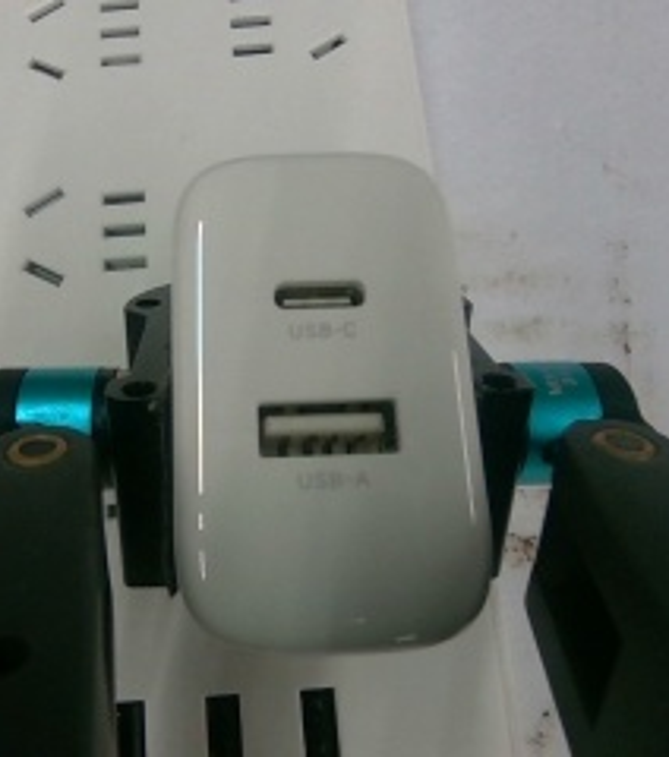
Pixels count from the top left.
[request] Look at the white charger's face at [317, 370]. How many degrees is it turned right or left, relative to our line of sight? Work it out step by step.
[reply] Normal (right, down, forward): (0.14, -0.22, -0.97)
Result: 7° right
